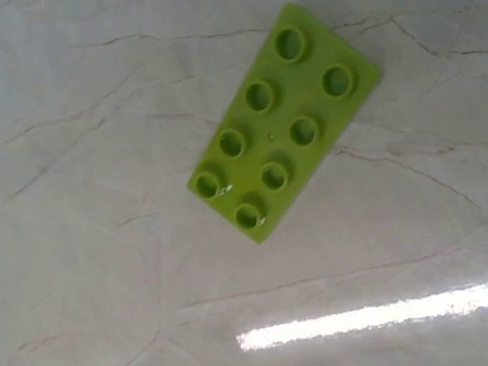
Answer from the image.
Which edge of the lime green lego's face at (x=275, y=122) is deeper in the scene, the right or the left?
The left edge.
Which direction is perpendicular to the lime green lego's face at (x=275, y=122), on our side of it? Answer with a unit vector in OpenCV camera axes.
[-0.42, 0.19, -0.89]
